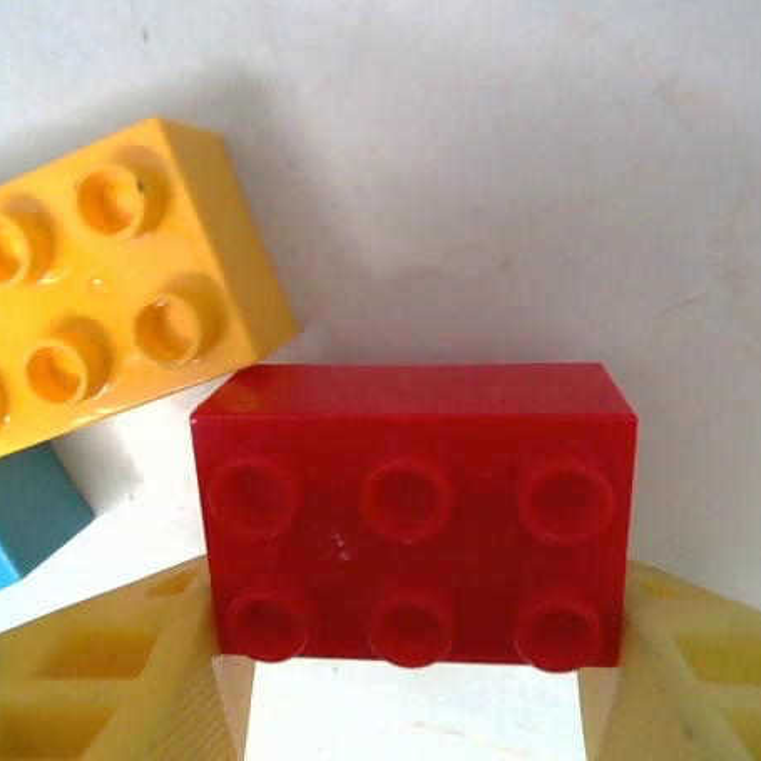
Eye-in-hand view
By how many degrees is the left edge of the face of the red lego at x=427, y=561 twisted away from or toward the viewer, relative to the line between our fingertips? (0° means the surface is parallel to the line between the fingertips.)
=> 4° away from the viewer
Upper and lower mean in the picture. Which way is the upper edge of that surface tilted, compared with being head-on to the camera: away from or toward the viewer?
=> Toward the viewer
